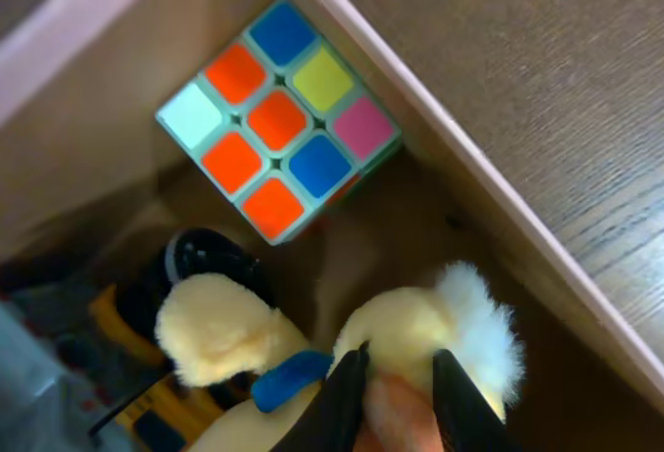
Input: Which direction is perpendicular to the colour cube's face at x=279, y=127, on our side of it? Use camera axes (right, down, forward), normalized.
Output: x=-0.18, y=0.06, z=-0.98
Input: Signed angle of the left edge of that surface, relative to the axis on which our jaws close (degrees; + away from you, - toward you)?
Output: 1
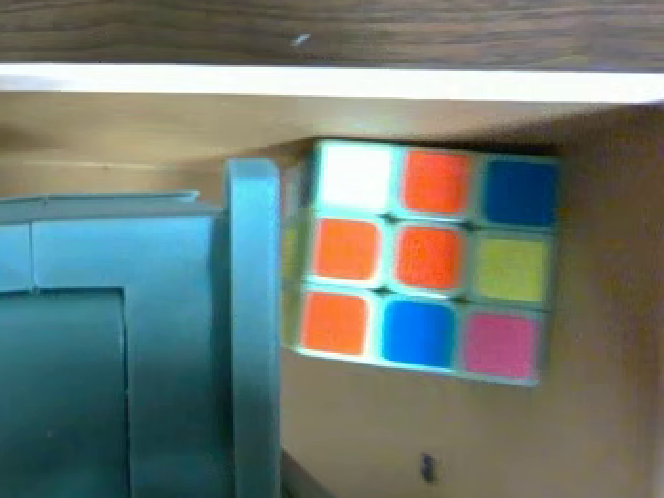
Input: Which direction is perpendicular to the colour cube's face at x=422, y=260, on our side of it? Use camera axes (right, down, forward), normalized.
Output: x=0.23, y=-0.03, z=-0.97
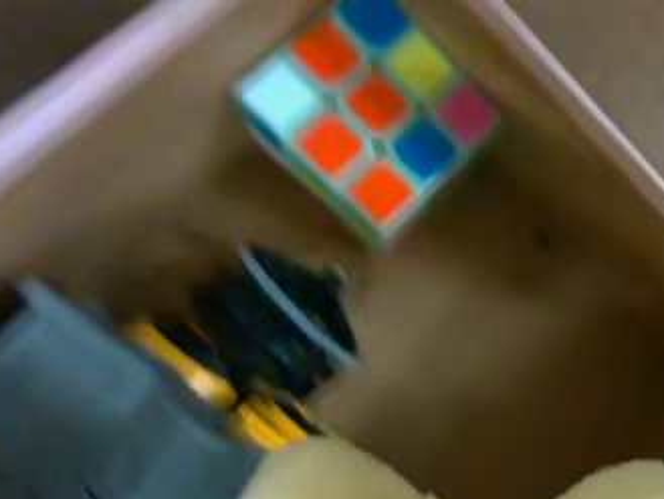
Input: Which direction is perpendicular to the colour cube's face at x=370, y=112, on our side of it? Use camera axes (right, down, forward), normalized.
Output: x=-0.05, y=-0.14, z=-0.99
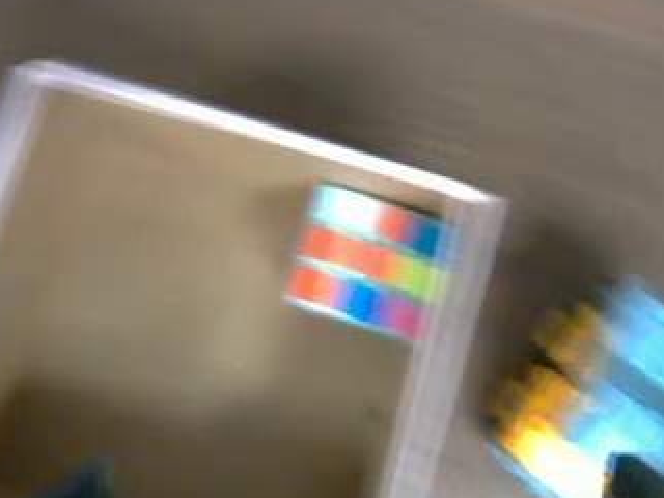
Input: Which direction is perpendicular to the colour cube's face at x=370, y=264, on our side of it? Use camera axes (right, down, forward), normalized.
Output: x=0.02, y=-0.14, z=-0.99
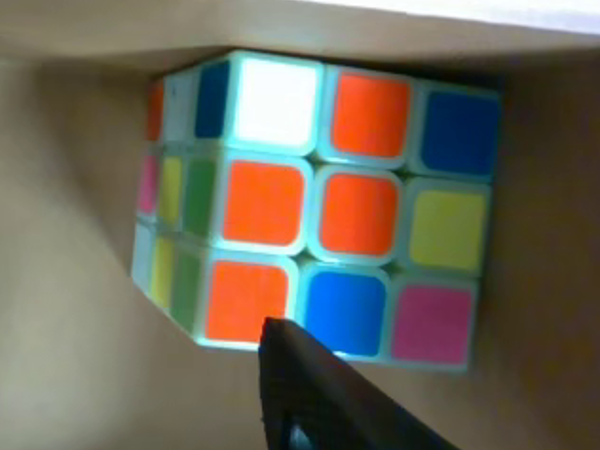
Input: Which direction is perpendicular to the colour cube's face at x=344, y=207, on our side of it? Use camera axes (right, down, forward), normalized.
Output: x=0.46, y=0.14, z=-0.87
